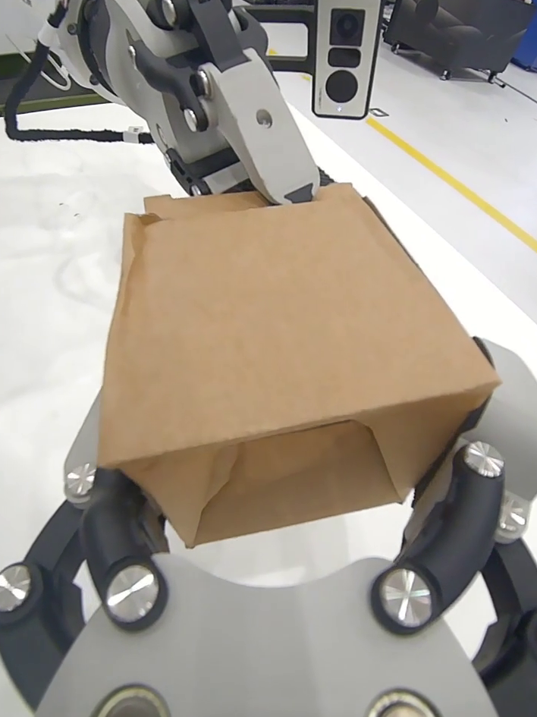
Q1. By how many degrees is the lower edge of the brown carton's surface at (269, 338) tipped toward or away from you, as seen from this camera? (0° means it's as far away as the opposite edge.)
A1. toward me by 41°

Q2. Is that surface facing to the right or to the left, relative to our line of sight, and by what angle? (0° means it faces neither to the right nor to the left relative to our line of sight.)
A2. to the left by 4°

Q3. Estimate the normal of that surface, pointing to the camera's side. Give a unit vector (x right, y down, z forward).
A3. [-0.06, -0.61, -0.79]

